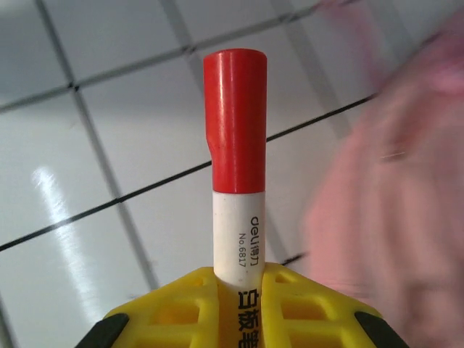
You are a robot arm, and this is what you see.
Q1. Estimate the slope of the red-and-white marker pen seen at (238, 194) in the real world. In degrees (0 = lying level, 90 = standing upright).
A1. 14°.

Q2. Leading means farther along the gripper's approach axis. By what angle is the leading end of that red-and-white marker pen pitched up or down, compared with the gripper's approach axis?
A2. Up by 69°.

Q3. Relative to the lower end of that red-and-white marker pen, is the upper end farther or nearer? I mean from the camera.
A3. Nearer.

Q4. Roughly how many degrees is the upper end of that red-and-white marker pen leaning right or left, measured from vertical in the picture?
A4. Left by 1°.

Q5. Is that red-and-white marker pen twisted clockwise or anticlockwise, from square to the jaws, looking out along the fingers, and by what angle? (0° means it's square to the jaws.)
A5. 0°.

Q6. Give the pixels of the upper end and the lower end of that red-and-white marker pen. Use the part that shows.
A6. (235, 49) and (241, 347)

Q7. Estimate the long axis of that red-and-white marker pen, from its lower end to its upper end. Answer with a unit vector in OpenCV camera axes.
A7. [-0.02, -1.00, -0.08]

